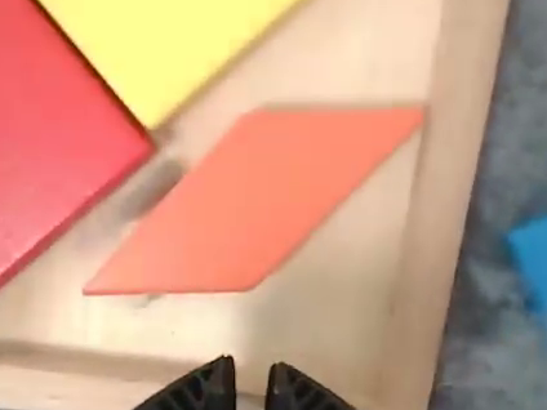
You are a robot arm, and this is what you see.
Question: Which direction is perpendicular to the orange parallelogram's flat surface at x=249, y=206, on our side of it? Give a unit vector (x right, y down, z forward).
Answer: (-0.01, 0.12, -0.99)

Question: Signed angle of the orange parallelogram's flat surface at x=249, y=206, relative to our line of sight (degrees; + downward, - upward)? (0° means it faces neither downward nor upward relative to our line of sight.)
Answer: 7

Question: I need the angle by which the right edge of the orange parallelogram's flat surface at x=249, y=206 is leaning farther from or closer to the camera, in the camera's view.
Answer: Closer to the camera by 3°.

